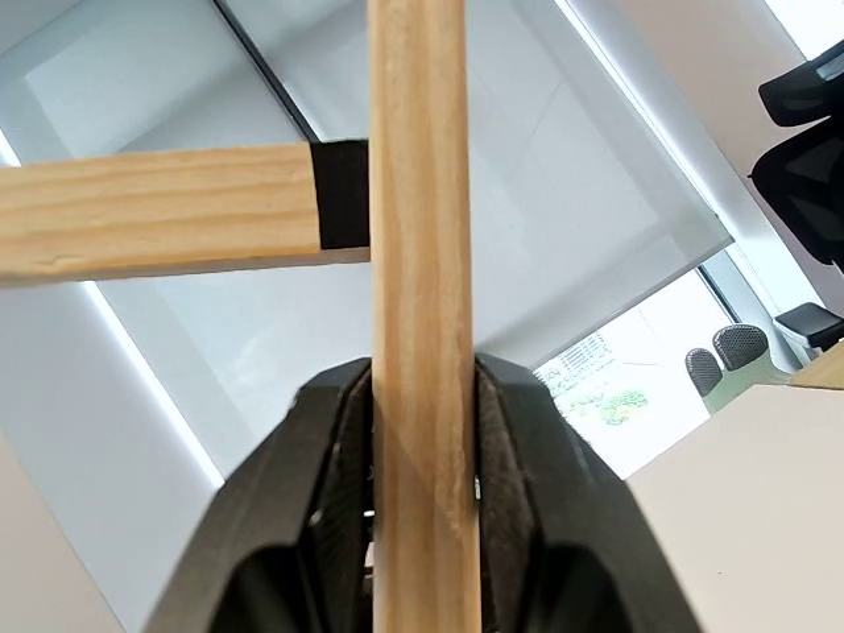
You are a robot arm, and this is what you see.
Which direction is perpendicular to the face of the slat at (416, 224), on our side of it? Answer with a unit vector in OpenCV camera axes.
[-0.02, -0.13, -0.99]
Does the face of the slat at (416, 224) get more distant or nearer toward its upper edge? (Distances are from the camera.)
More distant
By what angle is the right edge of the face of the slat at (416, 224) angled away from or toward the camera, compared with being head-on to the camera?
2° toward
